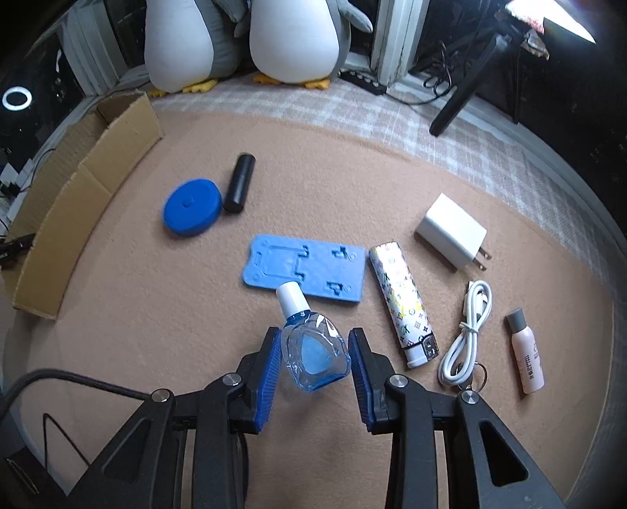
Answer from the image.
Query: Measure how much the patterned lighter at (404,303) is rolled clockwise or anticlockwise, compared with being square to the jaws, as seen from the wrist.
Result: anticlockwise by 19°
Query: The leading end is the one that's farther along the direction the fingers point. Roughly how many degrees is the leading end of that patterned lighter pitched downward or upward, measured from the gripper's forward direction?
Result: up by 56°
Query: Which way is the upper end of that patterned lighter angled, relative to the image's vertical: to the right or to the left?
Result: left
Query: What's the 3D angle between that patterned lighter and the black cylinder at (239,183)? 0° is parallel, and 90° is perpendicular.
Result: 20°
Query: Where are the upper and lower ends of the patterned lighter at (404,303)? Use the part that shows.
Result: (381,243) and (424,364)
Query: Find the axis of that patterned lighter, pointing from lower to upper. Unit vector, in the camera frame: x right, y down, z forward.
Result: x=-0.27, y=-0.89, z=0.38
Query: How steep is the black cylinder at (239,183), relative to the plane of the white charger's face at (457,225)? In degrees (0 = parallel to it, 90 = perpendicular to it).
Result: 1°
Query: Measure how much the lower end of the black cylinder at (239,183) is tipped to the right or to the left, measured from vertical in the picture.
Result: left by 16°
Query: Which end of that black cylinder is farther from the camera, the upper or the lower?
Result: upper
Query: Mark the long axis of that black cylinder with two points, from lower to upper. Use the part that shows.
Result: (231,214) and (249,153)
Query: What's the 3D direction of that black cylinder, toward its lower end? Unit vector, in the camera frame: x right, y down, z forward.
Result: x=-0.07, y=0.93, z=-0.36
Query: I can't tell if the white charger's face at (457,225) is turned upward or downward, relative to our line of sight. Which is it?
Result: up
